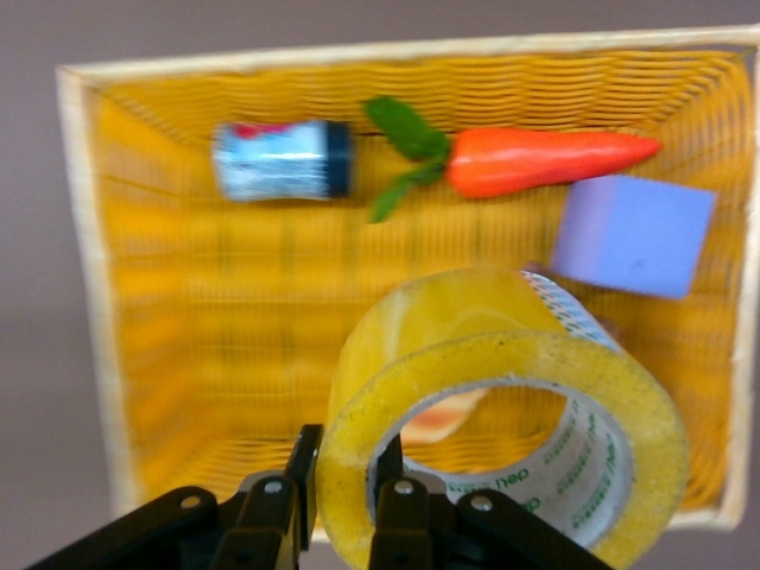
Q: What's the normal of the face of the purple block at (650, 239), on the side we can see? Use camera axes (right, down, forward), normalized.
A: [-0.05, 0.13, -0.99]
